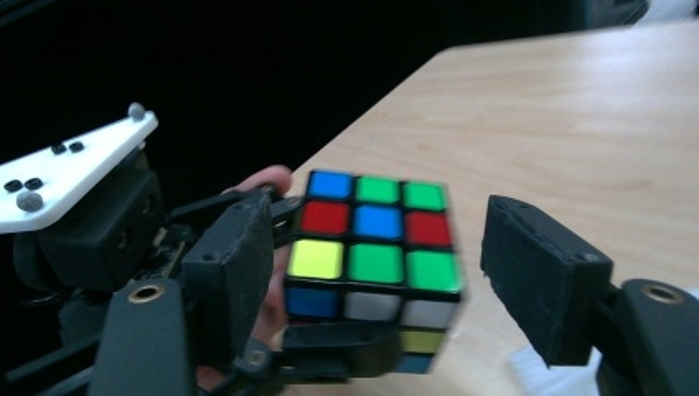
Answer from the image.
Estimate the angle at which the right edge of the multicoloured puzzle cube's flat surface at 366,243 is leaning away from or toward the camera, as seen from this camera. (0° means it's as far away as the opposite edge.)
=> 7° away from the camera.
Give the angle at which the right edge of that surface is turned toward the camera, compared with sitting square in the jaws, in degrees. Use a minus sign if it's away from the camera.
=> -3
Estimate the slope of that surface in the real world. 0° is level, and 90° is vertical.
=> 30°.
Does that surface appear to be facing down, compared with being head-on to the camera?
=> No.
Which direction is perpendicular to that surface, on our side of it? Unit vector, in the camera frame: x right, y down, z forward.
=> (0.06, -0.72, -0.69)
